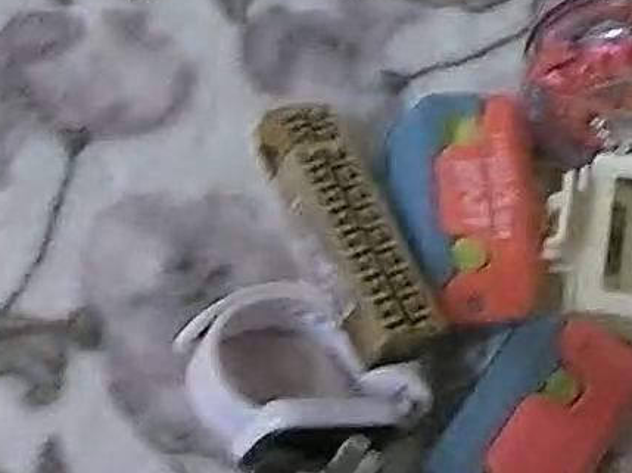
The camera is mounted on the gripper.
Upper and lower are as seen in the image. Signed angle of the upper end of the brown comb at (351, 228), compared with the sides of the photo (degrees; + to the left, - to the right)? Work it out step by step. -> Ends: upper (287, 101); lower (416, 354)
Result: 27
